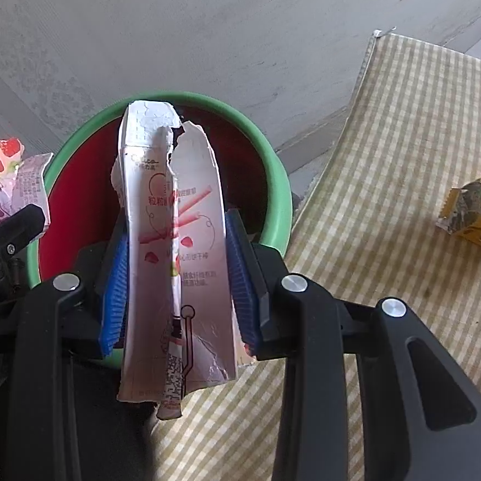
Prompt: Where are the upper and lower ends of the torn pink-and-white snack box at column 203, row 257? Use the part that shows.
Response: column 190, row 121 and column 214, row 391

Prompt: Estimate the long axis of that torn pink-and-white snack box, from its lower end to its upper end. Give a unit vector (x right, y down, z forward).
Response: [-0.13, -0.98, 0.17]

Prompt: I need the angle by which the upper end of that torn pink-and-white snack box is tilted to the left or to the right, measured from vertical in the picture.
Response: left by 5°

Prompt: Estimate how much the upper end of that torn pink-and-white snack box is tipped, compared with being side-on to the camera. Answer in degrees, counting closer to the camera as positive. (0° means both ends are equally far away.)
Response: -9

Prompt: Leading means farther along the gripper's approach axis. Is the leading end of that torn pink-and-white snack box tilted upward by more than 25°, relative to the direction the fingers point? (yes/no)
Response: yes

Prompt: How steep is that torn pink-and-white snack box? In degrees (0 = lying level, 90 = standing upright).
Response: 11°

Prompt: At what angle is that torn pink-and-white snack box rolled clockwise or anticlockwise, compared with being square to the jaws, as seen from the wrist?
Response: anticlockwise by 5°

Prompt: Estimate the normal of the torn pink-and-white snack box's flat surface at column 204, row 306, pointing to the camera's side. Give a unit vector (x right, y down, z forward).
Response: [0.24, -0.16, -0.96]

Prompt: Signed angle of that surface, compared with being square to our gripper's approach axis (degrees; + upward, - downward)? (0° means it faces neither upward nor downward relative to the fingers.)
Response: 42

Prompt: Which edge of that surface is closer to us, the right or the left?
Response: left

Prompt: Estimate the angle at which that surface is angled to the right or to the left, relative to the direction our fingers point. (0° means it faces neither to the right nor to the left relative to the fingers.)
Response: right by 5°

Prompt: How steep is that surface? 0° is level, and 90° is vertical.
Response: 28°

